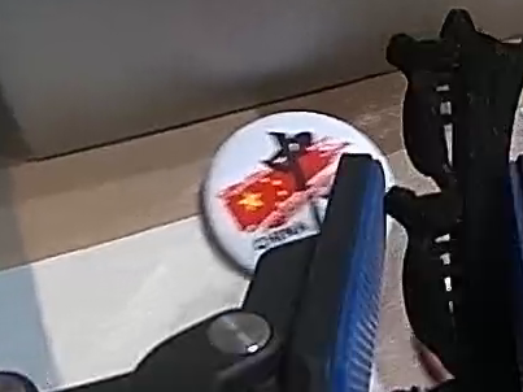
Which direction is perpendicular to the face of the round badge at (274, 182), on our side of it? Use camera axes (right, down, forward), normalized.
[-0.03, -0.41, -0.91]
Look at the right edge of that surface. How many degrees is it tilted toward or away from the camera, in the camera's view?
Toward the camera by 1 degree.
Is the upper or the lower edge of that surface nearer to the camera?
The lower edge.
